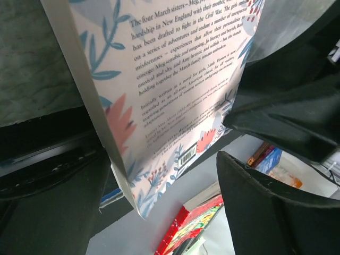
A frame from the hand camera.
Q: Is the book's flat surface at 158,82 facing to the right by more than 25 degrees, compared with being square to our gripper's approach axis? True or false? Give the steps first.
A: Normal (right, down, forward): (0.68, 0.52, -0.51)
Fingers: (0.01, -0.77, 0.64)
Result: true
